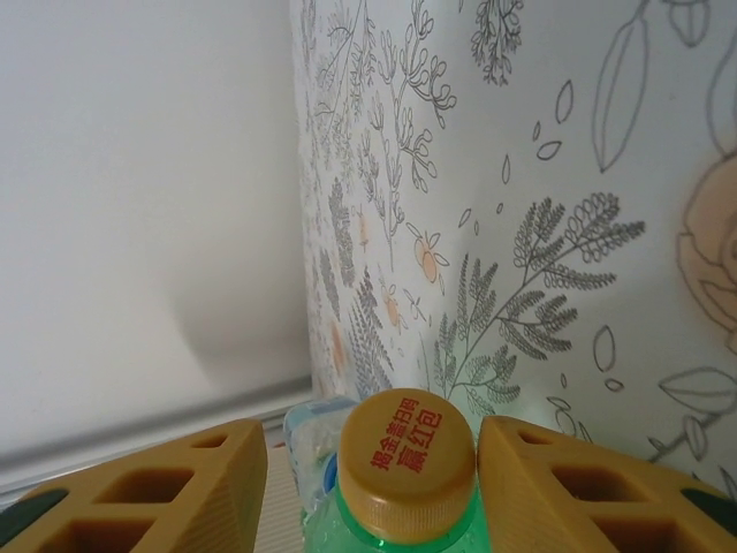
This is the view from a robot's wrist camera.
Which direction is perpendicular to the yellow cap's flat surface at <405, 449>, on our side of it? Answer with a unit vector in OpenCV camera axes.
[-0.06, -0.74, -0.67]
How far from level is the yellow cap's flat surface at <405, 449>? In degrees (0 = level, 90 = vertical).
87 degrees.
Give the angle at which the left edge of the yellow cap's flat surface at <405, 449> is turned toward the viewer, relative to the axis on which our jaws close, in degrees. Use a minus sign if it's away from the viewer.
-3
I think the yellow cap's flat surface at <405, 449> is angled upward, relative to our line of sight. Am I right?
Yes.
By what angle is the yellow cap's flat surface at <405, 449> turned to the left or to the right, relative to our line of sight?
0 degrees.
